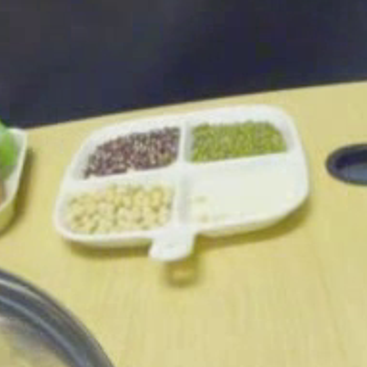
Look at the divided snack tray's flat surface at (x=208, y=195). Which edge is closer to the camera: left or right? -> the right edge
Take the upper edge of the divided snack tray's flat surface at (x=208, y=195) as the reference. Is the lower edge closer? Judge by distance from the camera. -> yep
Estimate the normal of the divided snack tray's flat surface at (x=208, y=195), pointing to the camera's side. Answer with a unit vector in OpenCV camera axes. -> (-0.19, -0.82, -0.54)
